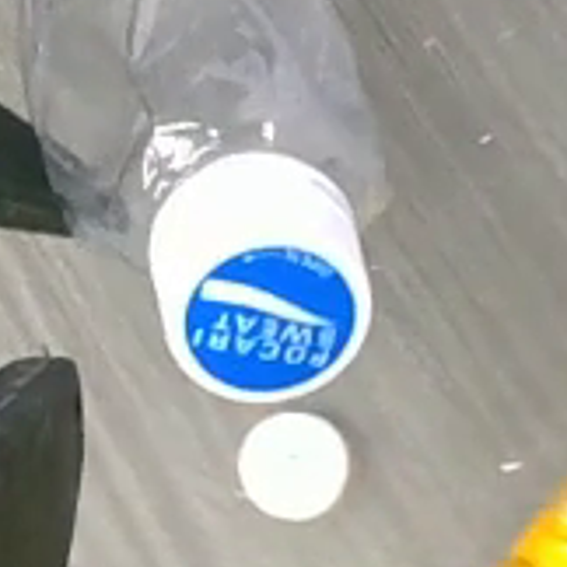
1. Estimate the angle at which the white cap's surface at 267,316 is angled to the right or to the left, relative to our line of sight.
right by 8°
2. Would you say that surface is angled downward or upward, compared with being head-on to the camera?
down
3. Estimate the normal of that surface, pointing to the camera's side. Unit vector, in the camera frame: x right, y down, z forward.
(0.12, 0.54, -0.84)
